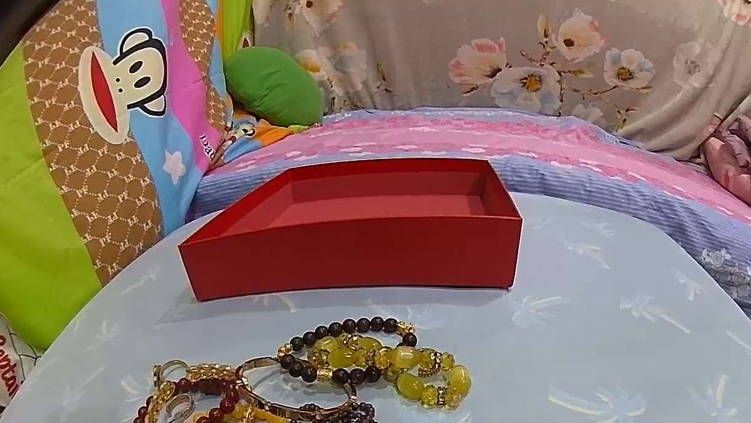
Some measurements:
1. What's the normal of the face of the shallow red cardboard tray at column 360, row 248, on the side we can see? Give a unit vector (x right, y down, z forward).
[-0.13, 0.34, -0.93]
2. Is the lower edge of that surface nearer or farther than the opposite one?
Farther.
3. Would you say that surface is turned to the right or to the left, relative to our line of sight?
Left.
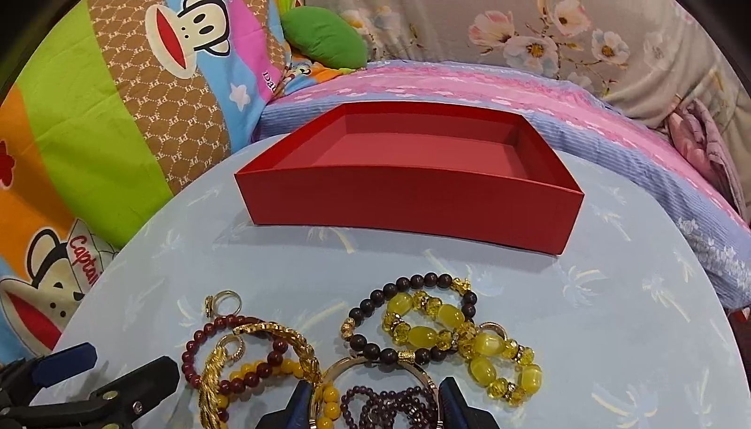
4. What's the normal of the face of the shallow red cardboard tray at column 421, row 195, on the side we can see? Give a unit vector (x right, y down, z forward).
[-0.22, 0.57, -0.79]
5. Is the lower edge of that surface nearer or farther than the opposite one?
Farther.
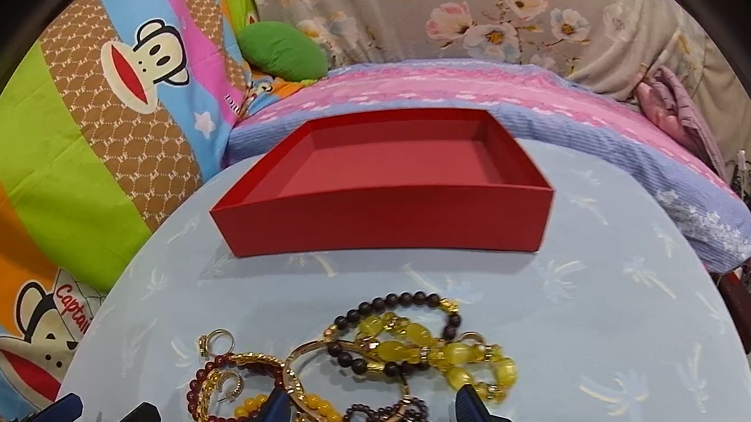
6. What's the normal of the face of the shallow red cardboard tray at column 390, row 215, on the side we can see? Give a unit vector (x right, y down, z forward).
[-0.11, 0.57, -0.82]
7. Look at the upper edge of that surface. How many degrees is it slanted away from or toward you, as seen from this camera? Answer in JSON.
{"direction": "toward", "degrees": 35}
